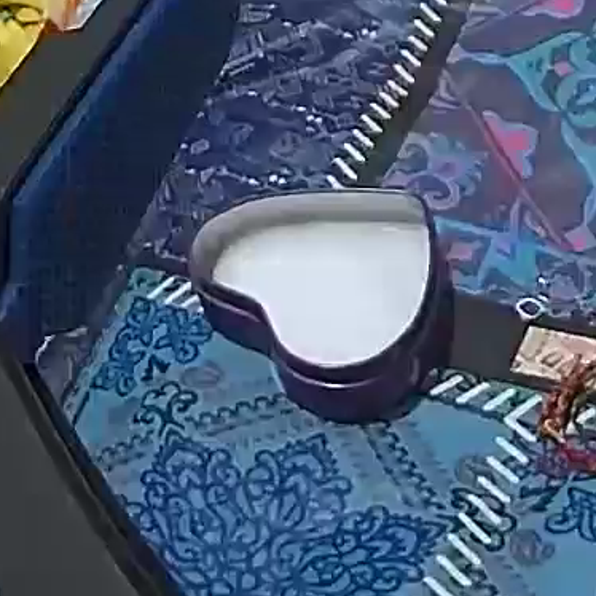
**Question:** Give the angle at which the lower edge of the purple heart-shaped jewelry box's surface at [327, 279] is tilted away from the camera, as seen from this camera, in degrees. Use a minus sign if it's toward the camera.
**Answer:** -38

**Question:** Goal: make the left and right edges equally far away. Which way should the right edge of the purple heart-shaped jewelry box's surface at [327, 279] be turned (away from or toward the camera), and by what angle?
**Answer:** turn it away from the camera by 7 degrees

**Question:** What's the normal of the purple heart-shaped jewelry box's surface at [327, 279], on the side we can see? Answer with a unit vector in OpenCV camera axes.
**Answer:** (-0.11, -0.60, -0.79)

